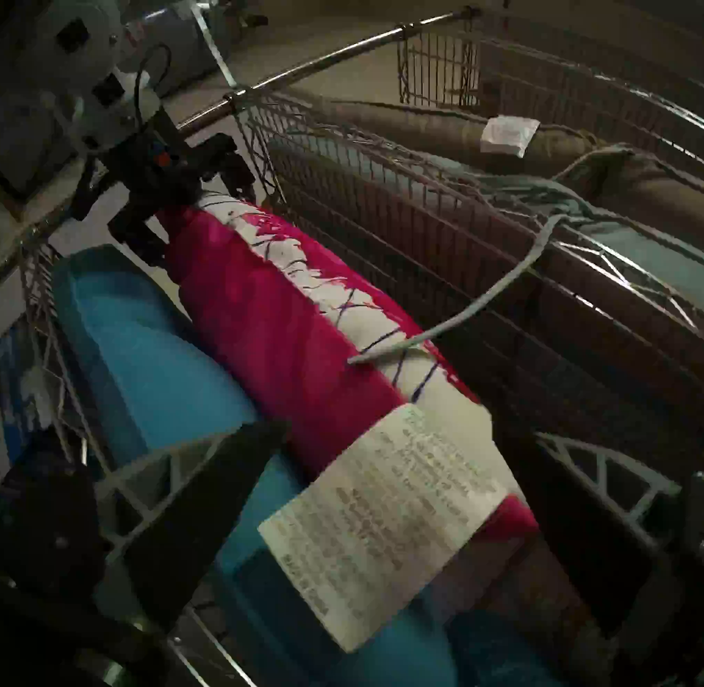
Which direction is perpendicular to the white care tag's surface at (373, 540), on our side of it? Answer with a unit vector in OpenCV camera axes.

x=-0.22, y=-0.54, z=-0.81

